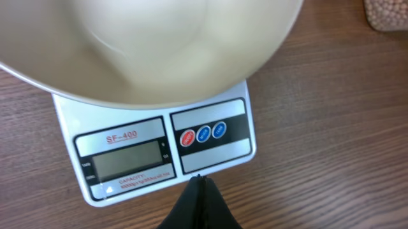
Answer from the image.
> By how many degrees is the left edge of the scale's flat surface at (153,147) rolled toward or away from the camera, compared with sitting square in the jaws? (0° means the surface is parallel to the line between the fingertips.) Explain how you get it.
Normal (right, down, forward): (0.27, 0.12, -0.95)
Line between the fingertips: (1.00, 0.01, 0.00)
Result: 16 degrees toward the camera
